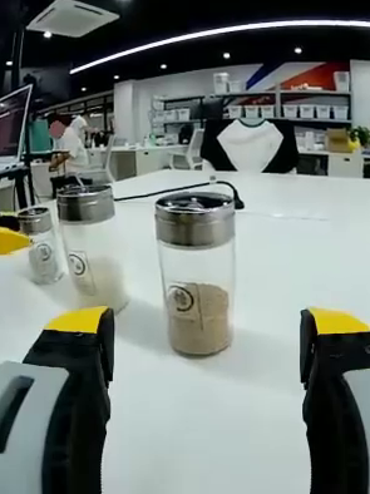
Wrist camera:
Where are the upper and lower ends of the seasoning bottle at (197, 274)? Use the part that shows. (192, 192) and (202, 354)
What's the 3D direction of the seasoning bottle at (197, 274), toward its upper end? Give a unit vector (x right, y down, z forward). x=-0.06, y=-0.92, z=-0.38
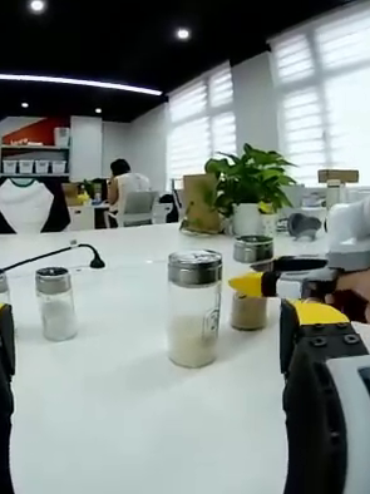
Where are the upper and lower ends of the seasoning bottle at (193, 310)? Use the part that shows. (195, 251) and (190, 367)
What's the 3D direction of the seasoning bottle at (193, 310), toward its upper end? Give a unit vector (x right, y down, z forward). x=0.00, y=-0.98, z=-0.21
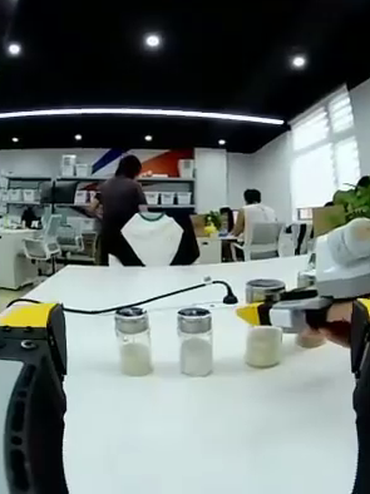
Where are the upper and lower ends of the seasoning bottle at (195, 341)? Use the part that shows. (193, 307) and (197, 375)
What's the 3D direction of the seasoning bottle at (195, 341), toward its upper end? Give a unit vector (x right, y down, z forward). x=-0.02, y=-1.00, z=-0.06
